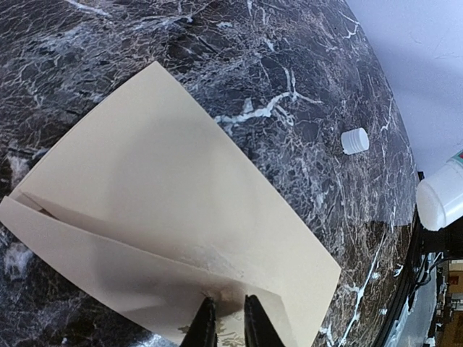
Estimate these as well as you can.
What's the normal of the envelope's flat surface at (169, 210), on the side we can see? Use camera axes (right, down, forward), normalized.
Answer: [0.61, -0.19, -0.77]
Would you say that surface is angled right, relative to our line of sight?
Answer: Yes
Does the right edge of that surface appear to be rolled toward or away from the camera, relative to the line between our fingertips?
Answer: Away
